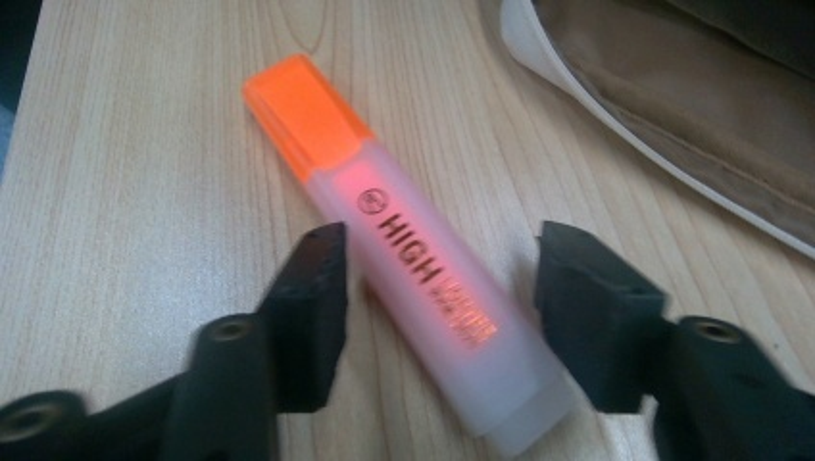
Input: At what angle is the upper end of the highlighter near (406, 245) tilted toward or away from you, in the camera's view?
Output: Away by 19°
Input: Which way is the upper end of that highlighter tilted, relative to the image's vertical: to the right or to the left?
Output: Left
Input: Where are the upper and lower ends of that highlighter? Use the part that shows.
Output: (272, 62) and (544, 434)
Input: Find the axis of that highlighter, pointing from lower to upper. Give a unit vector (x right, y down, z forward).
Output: (-0.57, -0.77, 0.28)
